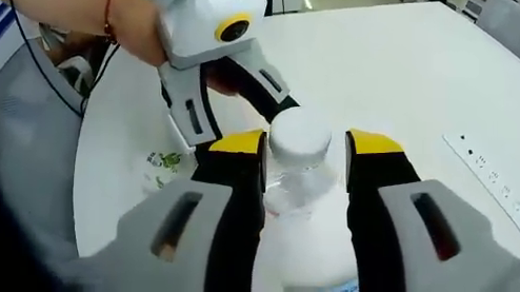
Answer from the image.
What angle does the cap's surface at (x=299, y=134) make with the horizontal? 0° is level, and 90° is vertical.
5 deg
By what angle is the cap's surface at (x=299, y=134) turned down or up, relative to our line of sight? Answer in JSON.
{"direction": "up", "degrees": 29}
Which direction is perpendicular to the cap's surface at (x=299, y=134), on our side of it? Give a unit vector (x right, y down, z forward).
[0.01, -0.42, -0.91]
